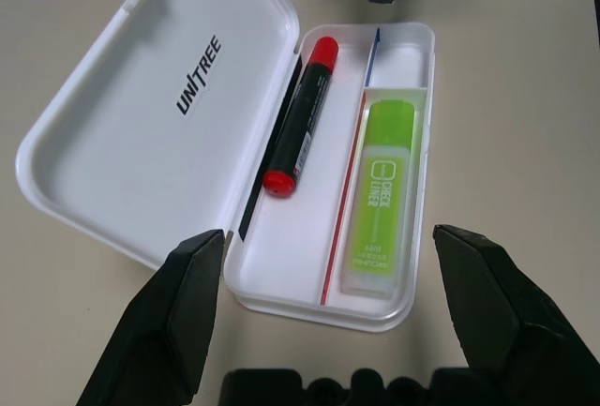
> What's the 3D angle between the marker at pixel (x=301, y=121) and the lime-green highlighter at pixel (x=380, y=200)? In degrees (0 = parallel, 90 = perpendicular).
3°
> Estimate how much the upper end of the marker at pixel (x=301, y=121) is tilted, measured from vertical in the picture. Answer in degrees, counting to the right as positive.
19
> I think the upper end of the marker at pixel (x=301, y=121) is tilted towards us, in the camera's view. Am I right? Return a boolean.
false
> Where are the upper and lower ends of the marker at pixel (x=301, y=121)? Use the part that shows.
(x=331, y=37) and (x=275, y=196)
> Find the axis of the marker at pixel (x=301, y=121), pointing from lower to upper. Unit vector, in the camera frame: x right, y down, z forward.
[0.25, -0.81, 0.52]
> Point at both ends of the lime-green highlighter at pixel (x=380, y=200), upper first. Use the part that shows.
(x=393, y=100) and (x=368, y=297)
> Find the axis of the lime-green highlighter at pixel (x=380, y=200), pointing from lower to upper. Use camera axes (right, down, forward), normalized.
[0.21, -0.83, 0.51]
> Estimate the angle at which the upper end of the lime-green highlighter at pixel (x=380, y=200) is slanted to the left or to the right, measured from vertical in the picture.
right by 7°
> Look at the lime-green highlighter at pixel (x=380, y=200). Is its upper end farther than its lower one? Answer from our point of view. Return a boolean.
true
